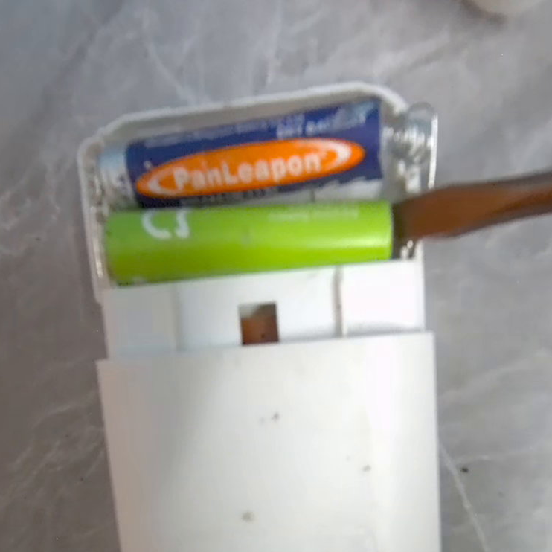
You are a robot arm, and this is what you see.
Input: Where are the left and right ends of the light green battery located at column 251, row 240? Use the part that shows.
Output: column 105, row 251 and column 392, row 229
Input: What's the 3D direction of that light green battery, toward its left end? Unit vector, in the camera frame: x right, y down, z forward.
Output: x=-0.99, y=0.07, z=0.12
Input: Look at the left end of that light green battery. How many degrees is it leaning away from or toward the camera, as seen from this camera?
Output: Away by 10°
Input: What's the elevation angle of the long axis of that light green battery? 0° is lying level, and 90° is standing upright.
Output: 10°
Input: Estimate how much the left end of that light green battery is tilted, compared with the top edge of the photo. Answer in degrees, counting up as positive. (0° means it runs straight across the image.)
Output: -4
